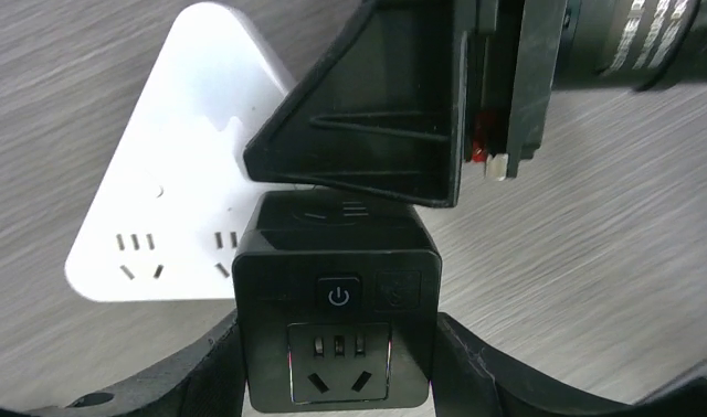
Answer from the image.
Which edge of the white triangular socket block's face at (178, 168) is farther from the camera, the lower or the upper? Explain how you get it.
Normal (right, down, forward): [0.14, 0.35, -0.92]
Result: the lower edge
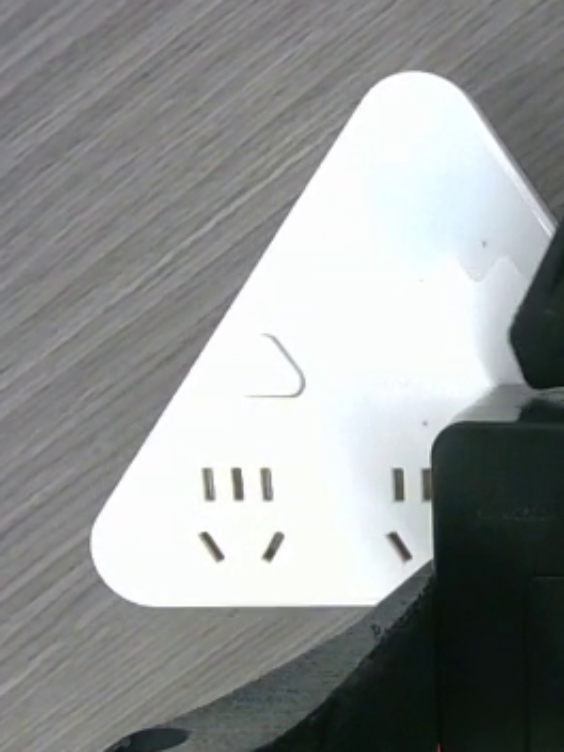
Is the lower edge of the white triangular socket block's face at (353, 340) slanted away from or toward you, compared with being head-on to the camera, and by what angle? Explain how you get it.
Normal (right, down, forward): [-0.39, 0.06, -0.92]
Result: away from me by 1°
